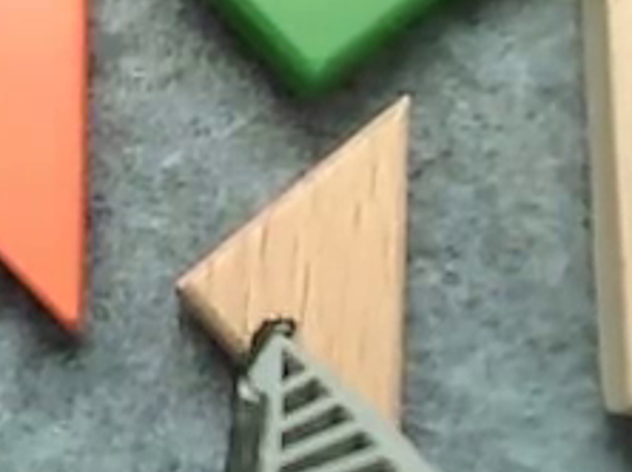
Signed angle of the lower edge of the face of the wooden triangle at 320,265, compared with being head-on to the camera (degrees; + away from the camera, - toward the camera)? -11
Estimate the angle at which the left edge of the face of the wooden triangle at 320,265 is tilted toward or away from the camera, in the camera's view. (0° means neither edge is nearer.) toward by 8 deg
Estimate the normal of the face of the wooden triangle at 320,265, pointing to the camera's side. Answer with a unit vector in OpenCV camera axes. [0.13, -0.20, -0.97]
